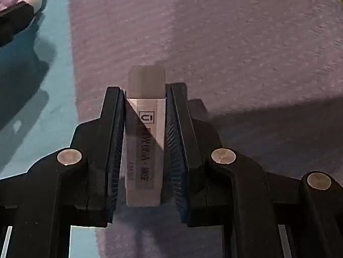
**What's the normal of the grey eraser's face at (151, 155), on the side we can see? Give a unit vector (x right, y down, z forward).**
x=0.13, y=0.43, z=-0.89

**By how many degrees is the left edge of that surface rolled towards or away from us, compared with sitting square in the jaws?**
3° towards us.

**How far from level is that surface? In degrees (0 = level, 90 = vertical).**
39°.

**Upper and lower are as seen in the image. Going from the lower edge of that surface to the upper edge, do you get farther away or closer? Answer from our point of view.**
Closer.

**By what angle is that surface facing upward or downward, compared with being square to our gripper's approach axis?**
10° upward.

